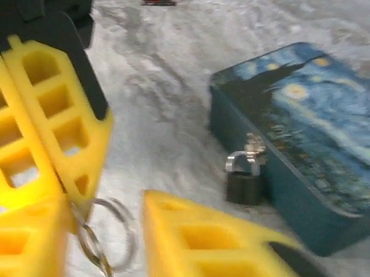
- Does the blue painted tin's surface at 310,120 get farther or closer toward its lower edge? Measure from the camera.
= closer
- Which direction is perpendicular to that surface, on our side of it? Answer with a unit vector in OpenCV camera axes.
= x=0.01, y=-0.62, z=-0.78
